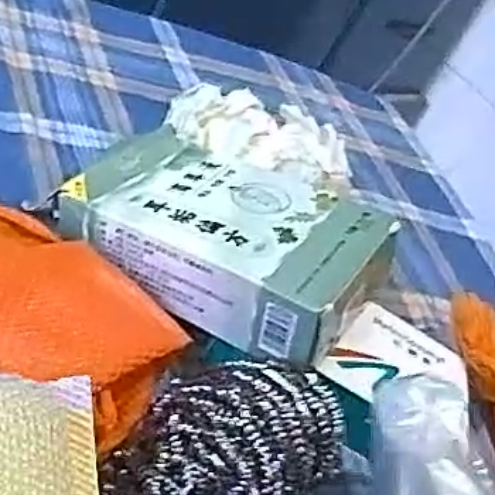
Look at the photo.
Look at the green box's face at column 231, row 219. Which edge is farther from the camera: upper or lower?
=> The upper edge
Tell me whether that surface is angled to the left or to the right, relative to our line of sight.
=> To the right
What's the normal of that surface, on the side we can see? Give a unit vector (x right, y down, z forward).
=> x=0.13, y=-0.82, z=-0.55
